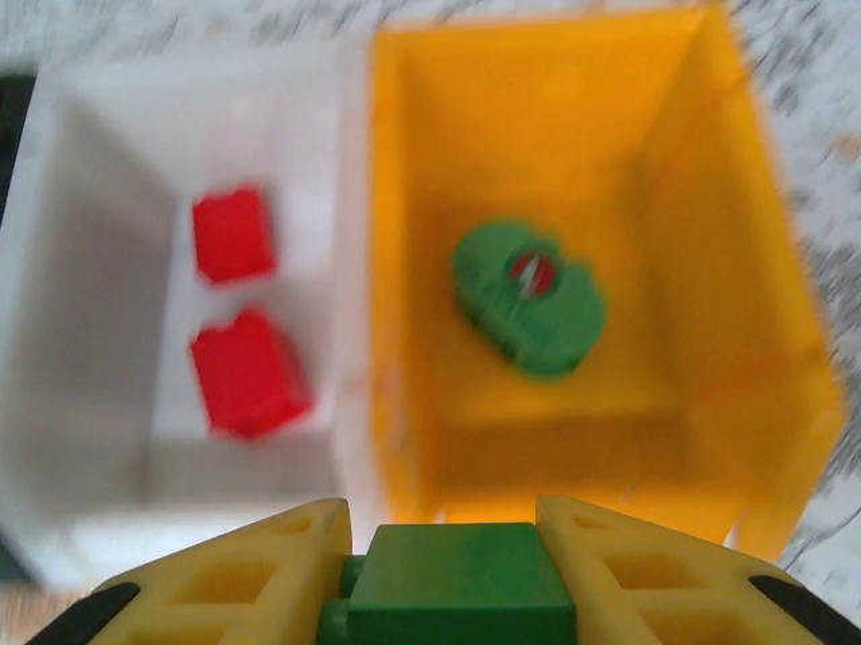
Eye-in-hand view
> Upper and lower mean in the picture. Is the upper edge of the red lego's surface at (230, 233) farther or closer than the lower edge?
farther
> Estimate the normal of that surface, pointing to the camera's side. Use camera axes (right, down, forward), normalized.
(-0.01, -0.29, -0.96)
